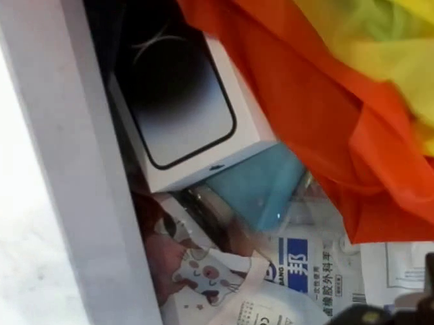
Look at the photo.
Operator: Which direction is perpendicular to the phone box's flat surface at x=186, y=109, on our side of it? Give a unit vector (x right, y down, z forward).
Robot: (-0.55, 0.04, -0.83)
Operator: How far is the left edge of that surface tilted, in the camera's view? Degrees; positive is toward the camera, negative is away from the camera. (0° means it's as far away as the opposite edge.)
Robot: -37
